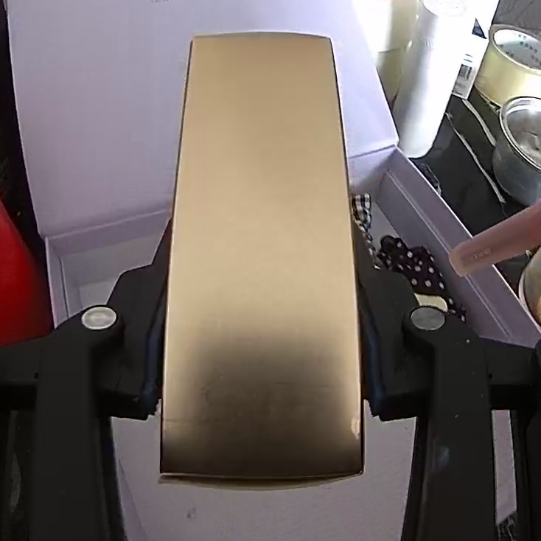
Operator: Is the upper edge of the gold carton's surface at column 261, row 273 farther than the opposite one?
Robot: Yes.
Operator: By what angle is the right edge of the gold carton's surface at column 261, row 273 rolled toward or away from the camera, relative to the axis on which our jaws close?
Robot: 0 degrees.
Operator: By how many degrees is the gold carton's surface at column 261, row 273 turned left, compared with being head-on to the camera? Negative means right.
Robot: -2
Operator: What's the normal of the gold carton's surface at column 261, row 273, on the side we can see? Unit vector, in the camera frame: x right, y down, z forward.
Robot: x=0.05, y=-0.22, z=-0.97
